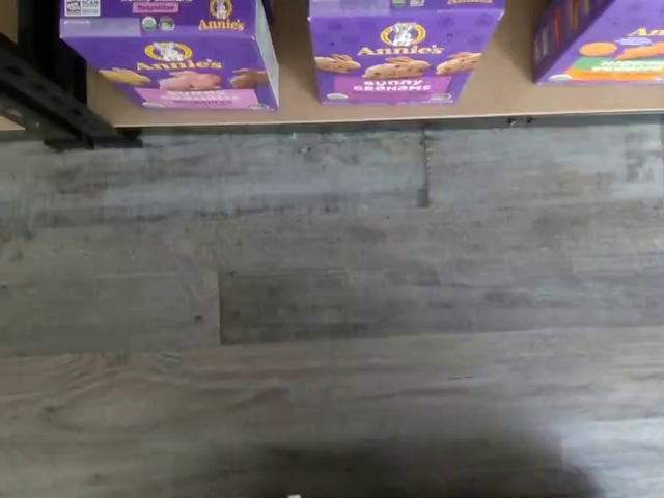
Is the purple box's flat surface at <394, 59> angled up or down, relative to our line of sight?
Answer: Down
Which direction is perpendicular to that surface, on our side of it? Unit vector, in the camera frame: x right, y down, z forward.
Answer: x=0.01, y=1.00, z=-0.09
